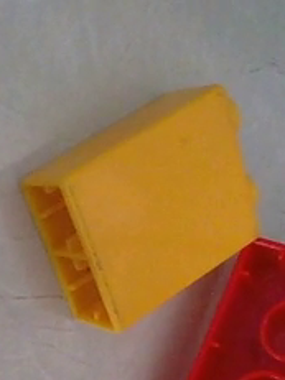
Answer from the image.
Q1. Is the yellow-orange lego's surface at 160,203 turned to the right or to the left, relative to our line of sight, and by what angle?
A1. 40 deg to the right

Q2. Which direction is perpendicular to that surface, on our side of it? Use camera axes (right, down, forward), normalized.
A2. [0.62, 0.02, -0.79]

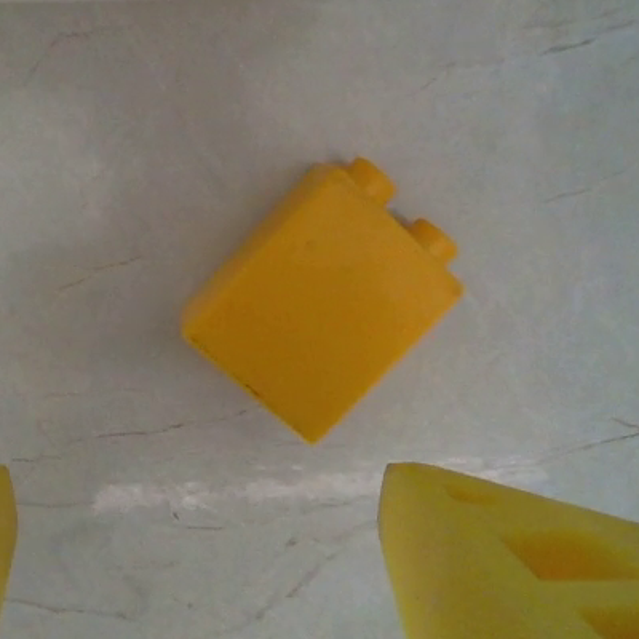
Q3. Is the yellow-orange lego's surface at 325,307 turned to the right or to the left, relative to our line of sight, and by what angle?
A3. 13 deg to the right

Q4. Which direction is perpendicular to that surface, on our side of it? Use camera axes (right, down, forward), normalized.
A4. [0.21, 0.27, -0.94]

